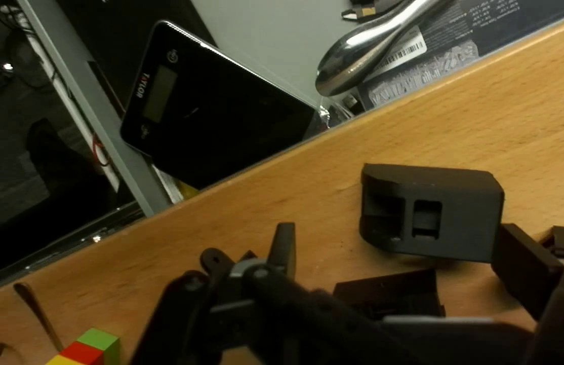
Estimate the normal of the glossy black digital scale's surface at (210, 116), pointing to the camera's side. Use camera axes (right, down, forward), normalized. (-0.29, 0.29, -0.91)
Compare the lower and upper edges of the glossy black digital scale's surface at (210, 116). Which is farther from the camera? lower
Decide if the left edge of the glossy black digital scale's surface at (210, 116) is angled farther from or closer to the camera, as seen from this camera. farther
